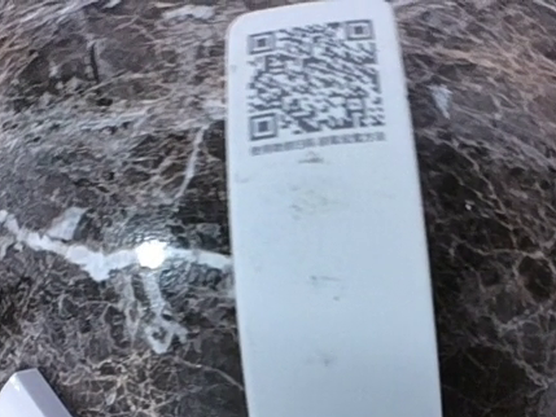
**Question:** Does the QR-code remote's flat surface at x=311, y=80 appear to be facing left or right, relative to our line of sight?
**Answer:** left

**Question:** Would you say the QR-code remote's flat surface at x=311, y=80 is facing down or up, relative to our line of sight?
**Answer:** up

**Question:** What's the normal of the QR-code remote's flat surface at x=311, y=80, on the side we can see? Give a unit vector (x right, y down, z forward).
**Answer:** (-0.23, -0.23, -0.95)

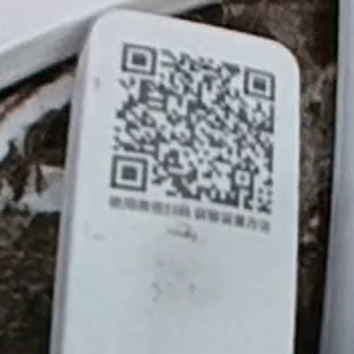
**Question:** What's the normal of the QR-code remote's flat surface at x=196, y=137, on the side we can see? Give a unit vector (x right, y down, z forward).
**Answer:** (0.27, -0.33, -0.90)

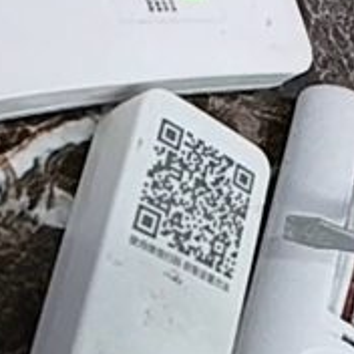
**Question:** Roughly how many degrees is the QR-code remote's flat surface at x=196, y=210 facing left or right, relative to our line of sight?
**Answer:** right by 39°

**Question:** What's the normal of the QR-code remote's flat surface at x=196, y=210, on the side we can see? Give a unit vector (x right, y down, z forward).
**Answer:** (0.59, -0.24, -0.77)

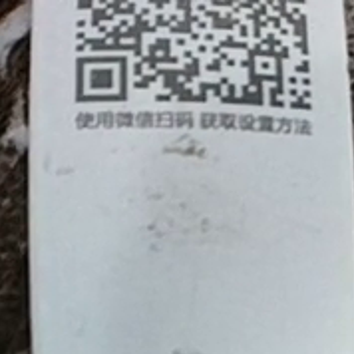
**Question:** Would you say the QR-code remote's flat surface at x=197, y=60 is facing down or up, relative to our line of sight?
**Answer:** up

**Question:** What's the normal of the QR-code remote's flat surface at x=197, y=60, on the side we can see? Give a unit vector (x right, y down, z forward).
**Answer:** (0.16, -0.24, -0.96)

